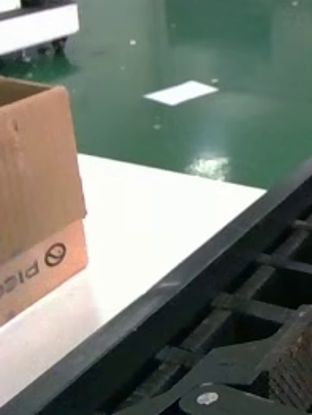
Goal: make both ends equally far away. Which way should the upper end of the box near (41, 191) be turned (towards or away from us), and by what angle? Turn it away from us by 24°
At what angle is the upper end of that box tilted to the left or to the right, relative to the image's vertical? Left by 3°
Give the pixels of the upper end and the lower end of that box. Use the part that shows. (34, 75) and (48, 313)
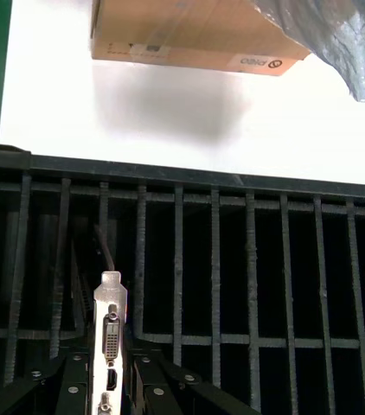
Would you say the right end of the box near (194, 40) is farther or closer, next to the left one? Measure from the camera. Farther
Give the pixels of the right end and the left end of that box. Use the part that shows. (310, 49) and (91, 33)
